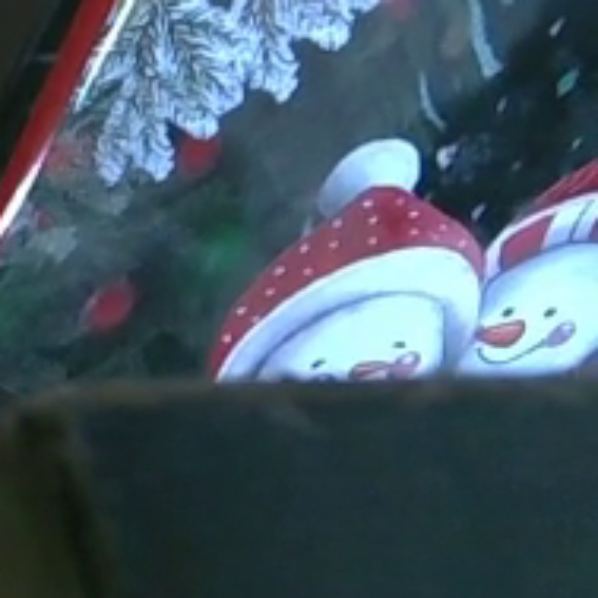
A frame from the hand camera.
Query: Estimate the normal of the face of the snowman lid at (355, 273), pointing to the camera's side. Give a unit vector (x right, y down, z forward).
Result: [0.56, 0.53, -0.64]
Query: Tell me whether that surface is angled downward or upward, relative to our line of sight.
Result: downward
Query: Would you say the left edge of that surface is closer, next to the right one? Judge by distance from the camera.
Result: yep
